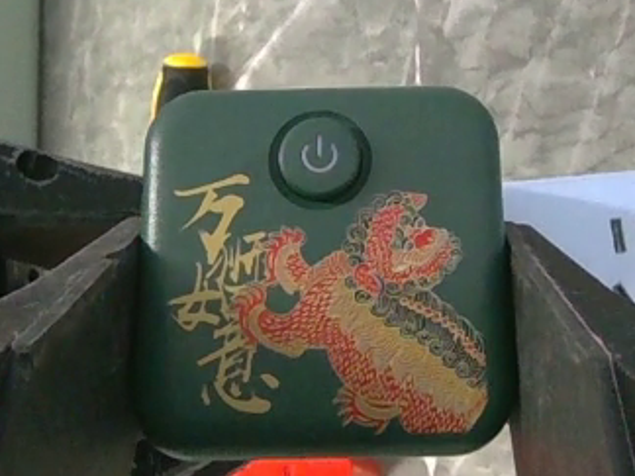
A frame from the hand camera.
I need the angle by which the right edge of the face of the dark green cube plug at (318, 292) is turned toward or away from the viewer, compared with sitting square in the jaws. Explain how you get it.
Normal (right, down, forward): x=-0.08, y=-0.17, z=-0.98
Line between the fingertips: x=1.00, y=0.00, z=-0.07
Result: Toward by 1°.
